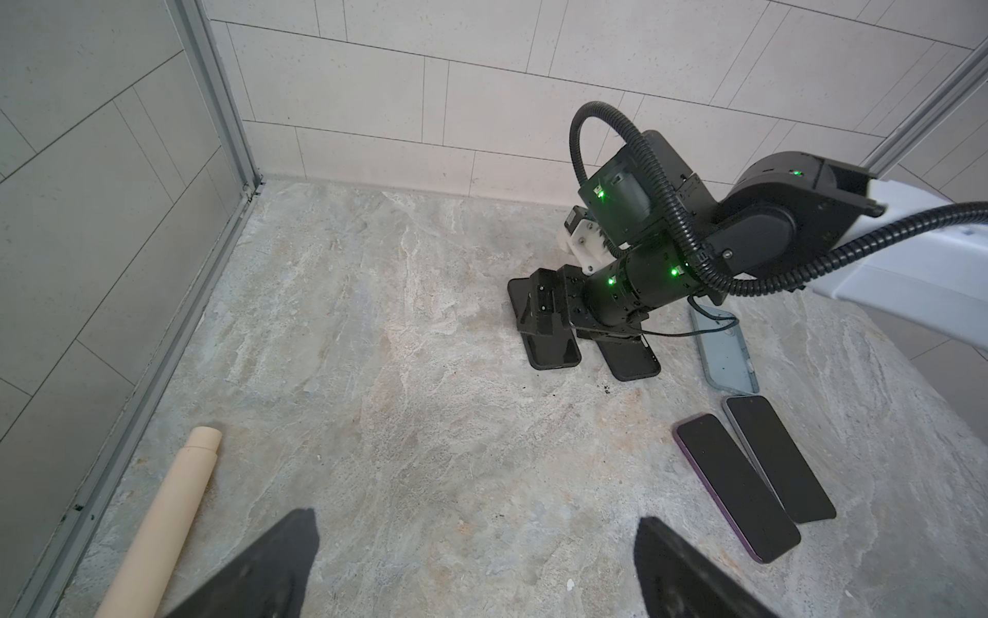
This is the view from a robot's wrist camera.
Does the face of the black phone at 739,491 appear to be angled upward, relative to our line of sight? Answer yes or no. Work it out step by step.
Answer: Normal (right, down, forward): [0.20, -0.63, -0.75]
Result: Yes.
